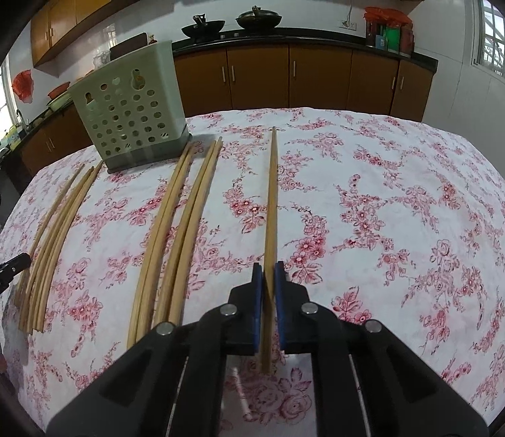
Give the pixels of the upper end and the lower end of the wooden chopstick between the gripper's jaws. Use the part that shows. 274,126 and 265,373
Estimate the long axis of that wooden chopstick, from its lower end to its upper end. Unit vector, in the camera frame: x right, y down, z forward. (0.09, -0.76, 0.64)
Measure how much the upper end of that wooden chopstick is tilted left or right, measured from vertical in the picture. 2° right
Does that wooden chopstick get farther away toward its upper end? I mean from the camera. yes
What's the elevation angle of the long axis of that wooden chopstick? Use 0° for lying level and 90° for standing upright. 0°
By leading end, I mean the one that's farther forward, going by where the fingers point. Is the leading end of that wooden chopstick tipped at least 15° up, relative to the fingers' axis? yes
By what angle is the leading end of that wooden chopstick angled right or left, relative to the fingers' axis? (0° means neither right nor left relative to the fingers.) 3° right
